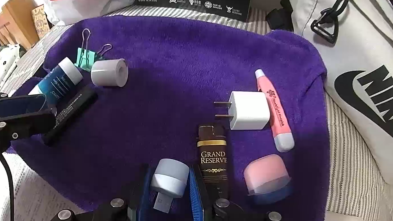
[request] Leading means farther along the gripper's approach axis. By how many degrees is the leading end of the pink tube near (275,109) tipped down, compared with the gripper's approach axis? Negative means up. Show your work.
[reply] Ends: upper (258,69); lower (288,151)
Axis, lower to upper (right, down, forward): x=-0.12, y=-0.84, z=0.53
Fingers: x=-0.15, y=-0.17, z=0.97
Result: -47
